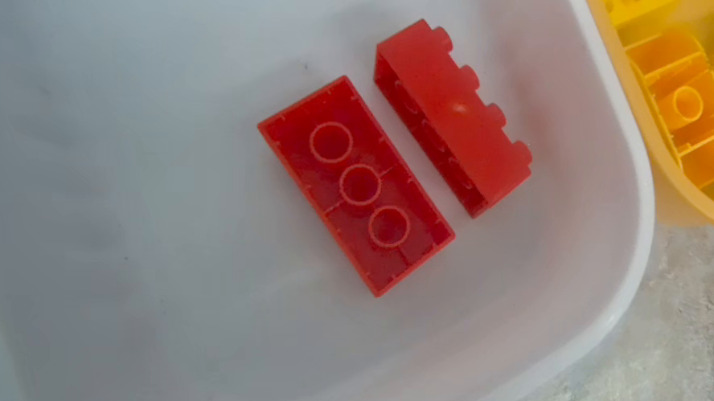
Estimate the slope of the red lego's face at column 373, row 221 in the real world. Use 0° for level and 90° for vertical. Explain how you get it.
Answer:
Normal (right, down, forward): (0.02, -0.22, -0.98)
Up: (0.01, -0.15, -0.99)
Result: 4 degrees
